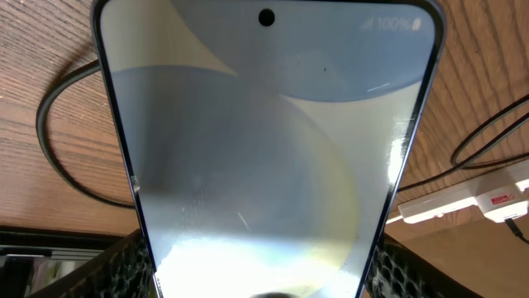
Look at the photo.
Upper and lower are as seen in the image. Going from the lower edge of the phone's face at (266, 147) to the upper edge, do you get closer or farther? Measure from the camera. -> closer
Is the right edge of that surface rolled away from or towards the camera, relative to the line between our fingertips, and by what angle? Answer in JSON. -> {"direction": "towards", "degrees": 2}
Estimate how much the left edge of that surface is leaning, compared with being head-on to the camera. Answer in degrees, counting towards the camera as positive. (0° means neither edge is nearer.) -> -2
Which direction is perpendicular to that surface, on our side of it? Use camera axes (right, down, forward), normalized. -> x=-0.05, y=0.43, z=-0.90
